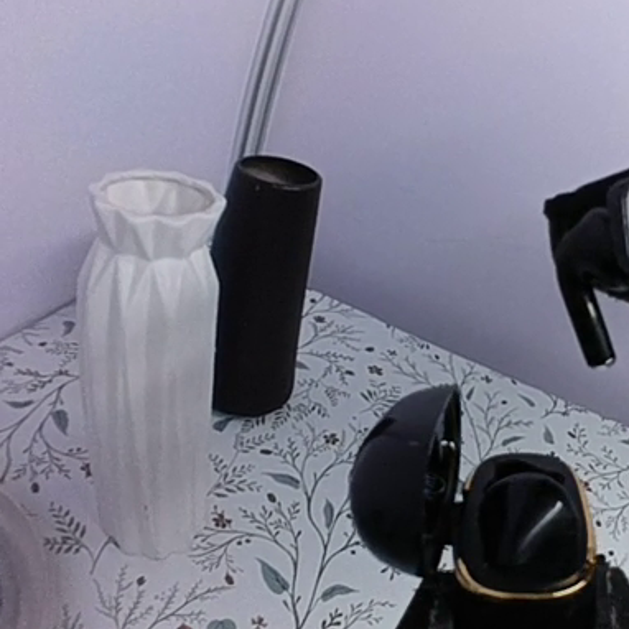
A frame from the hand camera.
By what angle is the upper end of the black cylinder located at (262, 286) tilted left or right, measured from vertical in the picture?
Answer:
5 degrees right
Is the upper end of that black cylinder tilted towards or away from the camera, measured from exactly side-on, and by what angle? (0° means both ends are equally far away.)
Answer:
27 degrees towards
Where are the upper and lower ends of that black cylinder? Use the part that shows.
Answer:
(278, 157) and (254, 415)
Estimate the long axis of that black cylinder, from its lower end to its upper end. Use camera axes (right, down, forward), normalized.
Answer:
[0.12, -0.88, -0.46]
